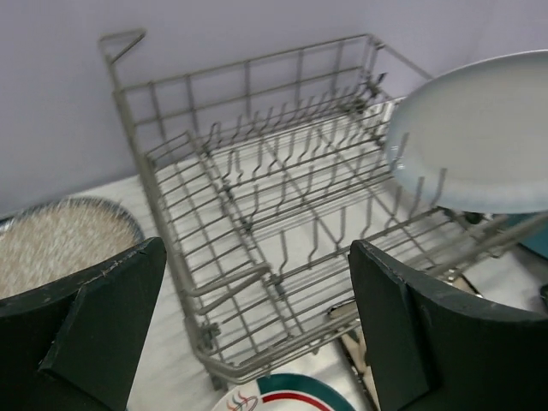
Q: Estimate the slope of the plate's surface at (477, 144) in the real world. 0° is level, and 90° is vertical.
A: 75°
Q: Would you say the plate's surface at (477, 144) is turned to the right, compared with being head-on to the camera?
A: no
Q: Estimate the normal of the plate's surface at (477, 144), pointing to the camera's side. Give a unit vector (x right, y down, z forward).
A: [-0.82, 0.21, -0.53]
